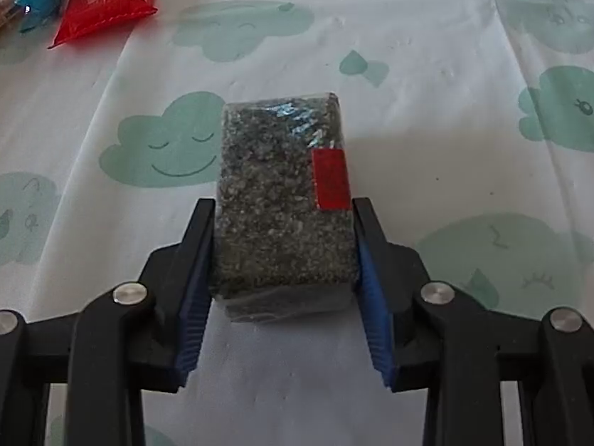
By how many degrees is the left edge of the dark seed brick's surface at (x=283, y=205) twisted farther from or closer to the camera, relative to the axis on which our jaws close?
6 degrees farther
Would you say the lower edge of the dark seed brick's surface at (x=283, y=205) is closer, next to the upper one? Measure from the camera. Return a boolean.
true
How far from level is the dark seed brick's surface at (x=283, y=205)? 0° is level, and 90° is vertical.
3 degrees
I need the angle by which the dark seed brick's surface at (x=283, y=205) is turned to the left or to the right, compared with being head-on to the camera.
6 degrees left
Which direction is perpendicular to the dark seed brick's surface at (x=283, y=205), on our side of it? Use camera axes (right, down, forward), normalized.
(-0.08, -0.40, -0.91)
